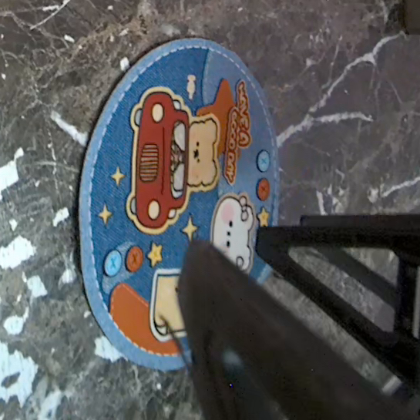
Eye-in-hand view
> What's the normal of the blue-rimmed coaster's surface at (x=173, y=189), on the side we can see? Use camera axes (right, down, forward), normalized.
(0.80, 0.25, -0.55)
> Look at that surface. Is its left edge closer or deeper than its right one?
Closer
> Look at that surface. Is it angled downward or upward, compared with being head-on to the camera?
Down
